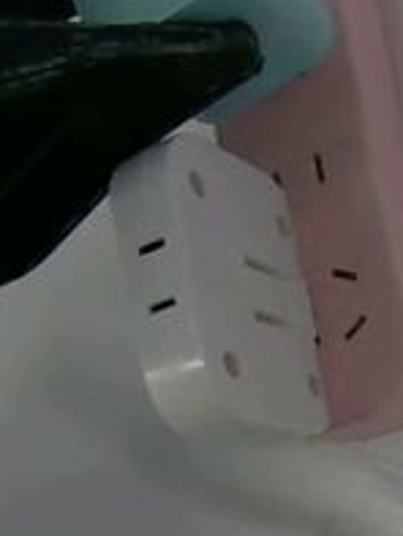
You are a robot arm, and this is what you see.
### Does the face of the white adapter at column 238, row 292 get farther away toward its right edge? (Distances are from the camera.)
Yes.

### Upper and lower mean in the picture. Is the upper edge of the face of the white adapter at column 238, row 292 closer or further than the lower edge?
Further.

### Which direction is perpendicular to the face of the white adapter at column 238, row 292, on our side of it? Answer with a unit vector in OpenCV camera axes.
x=0.80, y=-0.33, z=-0.50

